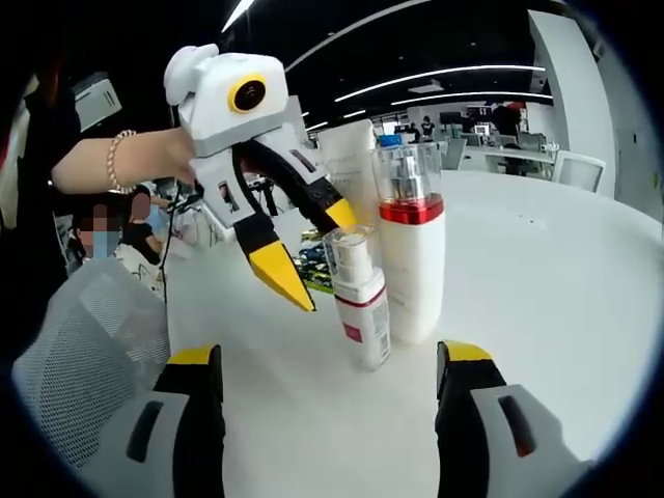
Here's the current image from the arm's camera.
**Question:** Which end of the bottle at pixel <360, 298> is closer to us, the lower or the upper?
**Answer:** The upper end.

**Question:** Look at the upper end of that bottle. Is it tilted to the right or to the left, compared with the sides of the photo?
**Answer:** To the left.

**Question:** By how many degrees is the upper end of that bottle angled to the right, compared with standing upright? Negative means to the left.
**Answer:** -2

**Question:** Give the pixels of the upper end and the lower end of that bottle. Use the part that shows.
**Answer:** <344, 227> and <375, 369>

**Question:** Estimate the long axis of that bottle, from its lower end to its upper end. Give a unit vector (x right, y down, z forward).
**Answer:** x=-0.24, y=-0.92, z=-0.32

